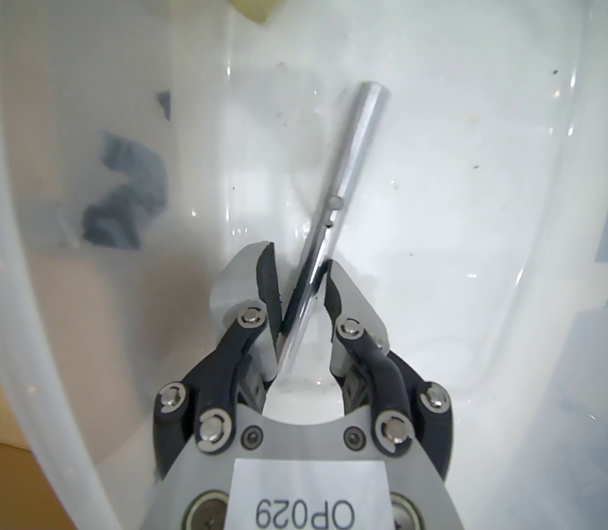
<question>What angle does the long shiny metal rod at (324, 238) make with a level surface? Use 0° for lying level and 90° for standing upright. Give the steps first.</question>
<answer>Ends: upper (377, 83); lower (277, 371)
Axis, lower to upper (right, down, forward): x=0.31, y=-0.93, z=-0.19
Up: x=0.02, y=0.28, z=-0.96
Result: 4 deg</answer>
